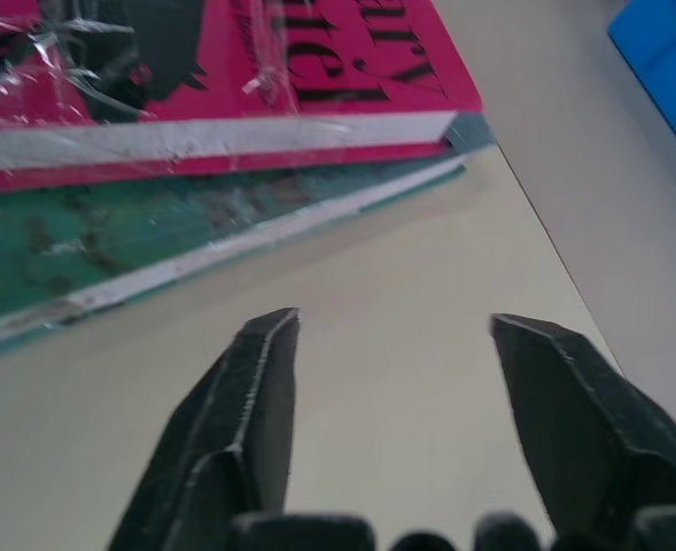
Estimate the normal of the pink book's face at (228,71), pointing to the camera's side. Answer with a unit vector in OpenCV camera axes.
x=0.30, y=-0.42, z=-0.85
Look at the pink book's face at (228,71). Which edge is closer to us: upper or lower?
lower
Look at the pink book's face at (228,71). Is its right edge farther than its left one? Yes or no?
yes
